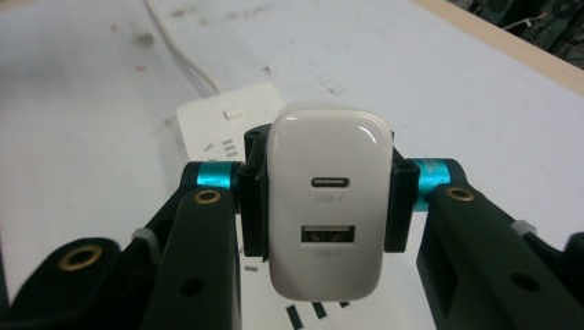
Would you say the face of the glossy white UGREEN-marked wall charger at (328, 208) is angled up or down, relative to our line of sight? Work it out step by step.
Normal (right, down, forward): x=-0.03, y=0.21, z=-0.98
Result: Down
